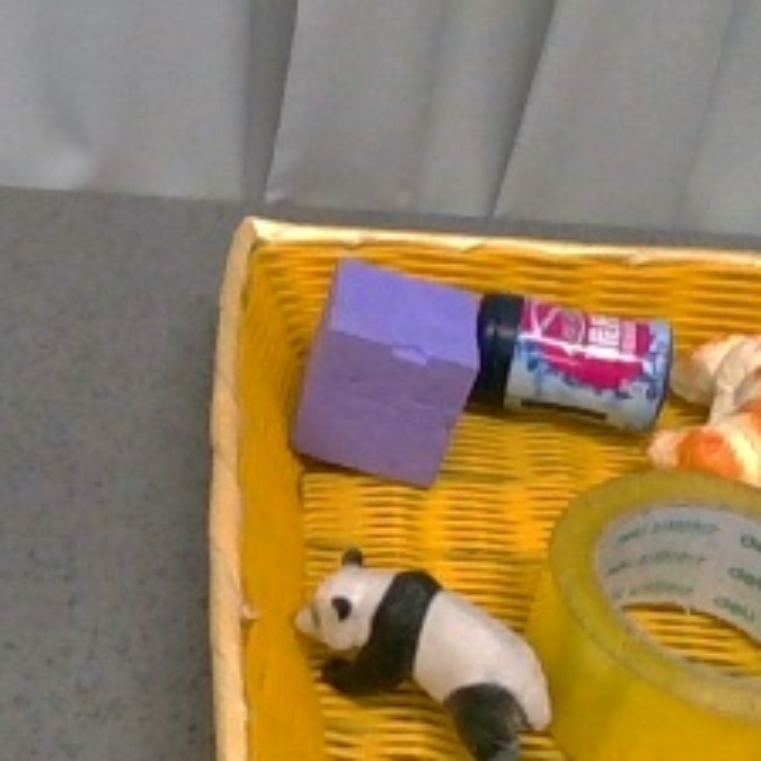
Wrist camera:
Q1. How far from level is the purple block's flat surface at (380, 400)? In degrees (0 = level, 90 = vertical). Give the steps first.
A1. Normal (right, down, forward): x=-0.05, y=0.54, z=-0.84
Up: x=0.13, y=-0.81, z=-0.57
Result: 88°

